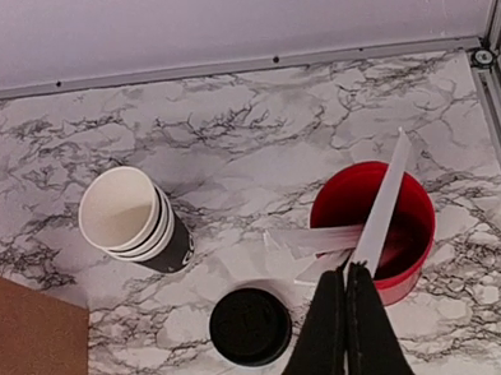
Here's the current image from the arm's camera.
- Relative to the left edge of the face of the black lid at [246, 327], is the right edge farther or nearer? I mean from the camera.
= nearer
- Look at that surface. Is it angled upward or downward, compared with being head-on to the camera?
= up
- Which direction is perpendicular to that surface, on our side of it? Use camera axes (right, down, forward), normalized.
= (-0.31, -0.48, -0.82)
